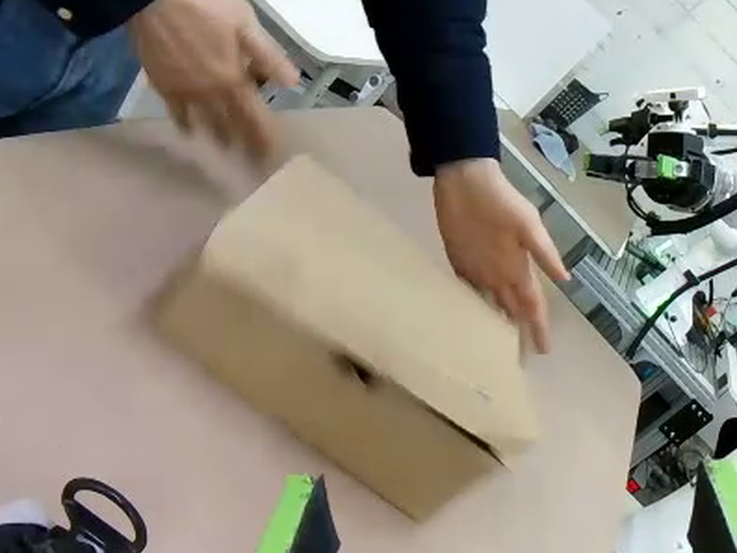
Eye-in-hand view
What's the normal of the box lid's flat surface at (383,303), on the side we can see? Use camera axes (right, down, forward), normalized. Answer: (0.56, -0.69, -0.46)
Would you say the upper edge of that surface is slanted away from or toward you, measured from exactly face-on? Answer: away
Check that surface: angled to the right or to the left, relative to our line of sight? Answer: right
